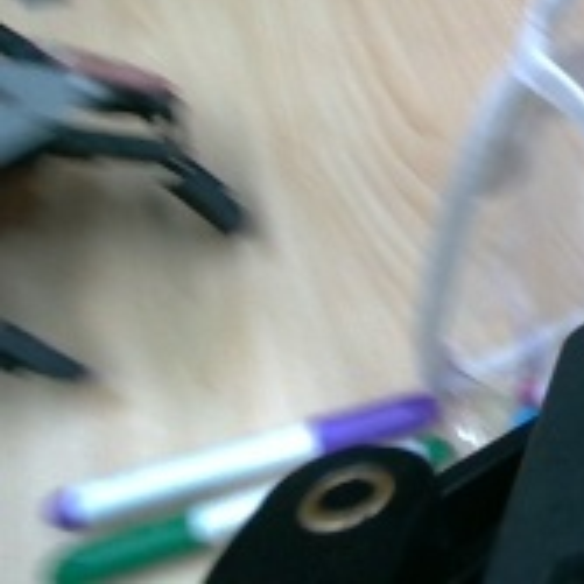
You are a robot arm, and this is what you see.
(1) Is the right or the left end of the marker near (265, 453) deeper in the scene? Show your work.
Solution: Ends: left (44, 520); right (435, 404)
Axis, right to left (right, down, forward): [-0.95, 0.22, 0.21]
Result: Left
